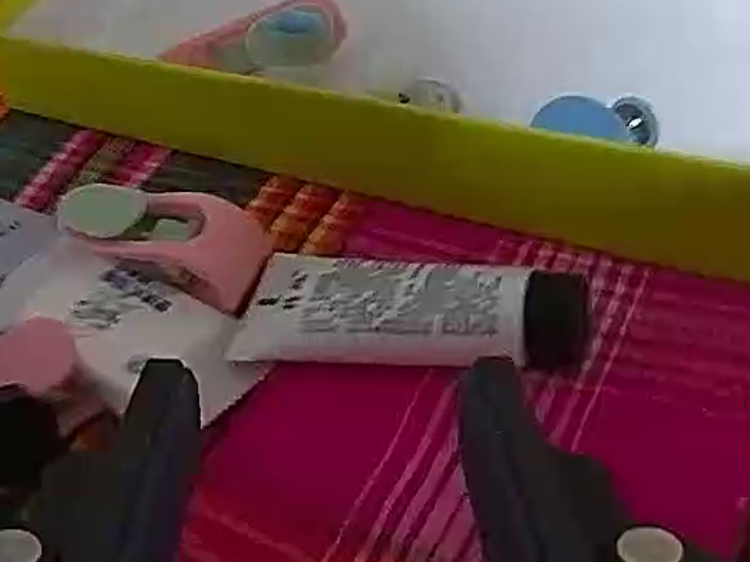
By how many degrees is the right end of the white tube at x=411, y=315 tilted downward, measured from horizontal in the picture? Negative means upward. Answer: 0
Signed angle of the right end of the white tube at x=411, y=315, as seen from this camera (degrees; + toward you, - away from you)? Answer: 24
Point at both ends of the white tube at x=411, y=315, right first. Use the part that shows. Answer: x=591, y=313 and x=231, y=311
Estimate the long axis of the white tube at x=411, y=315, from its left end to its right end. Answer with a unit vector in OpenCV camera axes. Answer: [0.90, -0.01, -0.44]
